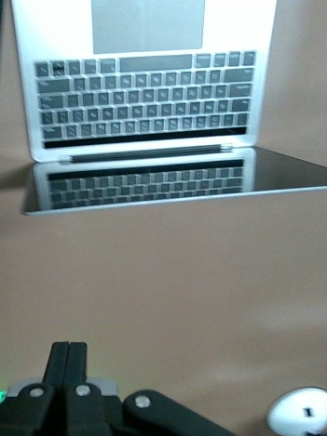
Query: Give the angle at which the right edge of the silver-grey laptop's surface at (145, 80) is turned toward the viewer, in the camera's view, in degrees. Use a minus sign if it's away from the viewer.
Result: -15
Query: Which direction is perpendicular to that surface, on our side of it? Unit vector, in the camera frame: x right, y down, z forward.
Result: [0.29, 0.40, -0.87]
